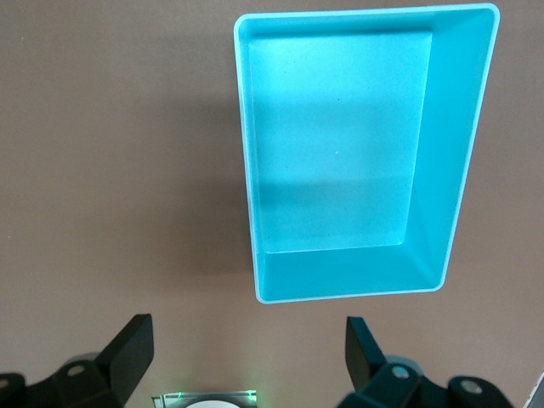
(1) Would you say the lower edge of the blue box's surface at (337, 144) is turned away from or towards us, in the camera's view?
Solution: Away
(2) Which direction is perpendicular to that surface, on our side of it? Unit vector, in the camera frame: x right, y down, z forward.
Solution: [0.05, 0.41, -0.91]
